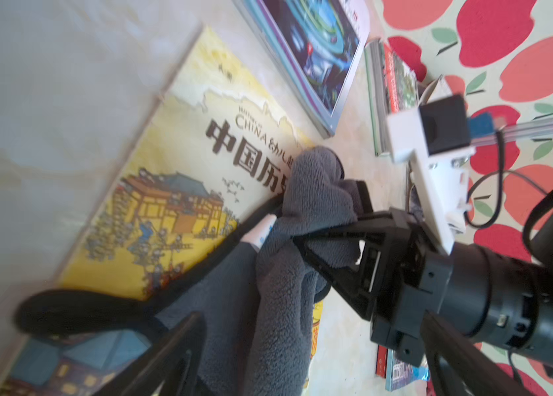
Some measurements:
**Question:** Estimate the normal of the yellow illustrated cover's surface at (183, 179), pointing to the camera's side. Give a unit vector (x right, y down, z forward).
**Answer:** [0.68, -0.05, -0.73]

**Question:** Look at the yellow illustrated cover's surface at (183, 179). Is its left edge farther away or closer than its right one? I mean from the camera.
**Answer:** Closer.

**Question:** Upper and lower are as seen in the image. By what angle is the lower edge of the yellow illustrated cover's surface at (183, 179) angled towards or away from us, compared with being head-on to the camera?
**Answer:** 7 degrees towards.

